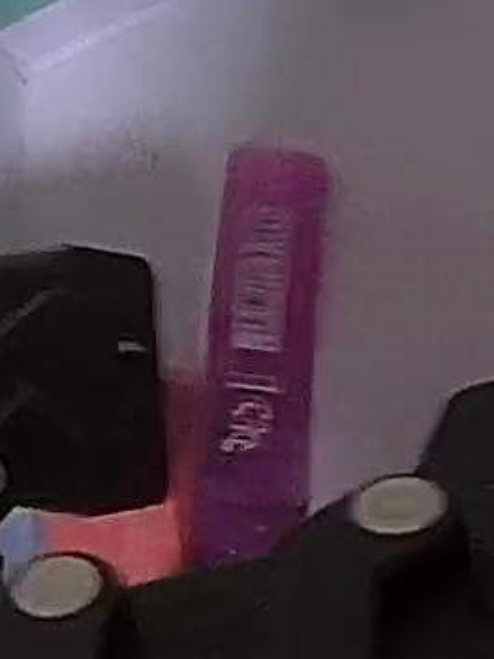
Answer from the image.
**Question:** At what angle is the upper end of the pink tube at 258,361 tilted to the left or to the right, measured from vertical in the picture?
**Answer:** 5 deg right

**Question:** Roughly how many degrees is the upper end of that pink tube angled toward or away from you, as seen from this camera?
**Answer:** 8 deg away

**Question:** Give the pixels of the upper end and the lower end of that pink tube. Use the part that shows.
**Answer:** 281,147 and 247,574

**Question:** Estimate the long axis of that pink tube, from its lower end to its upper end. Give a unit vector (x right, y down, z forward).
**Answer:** x=0.12, y=-0.98, z=0.15

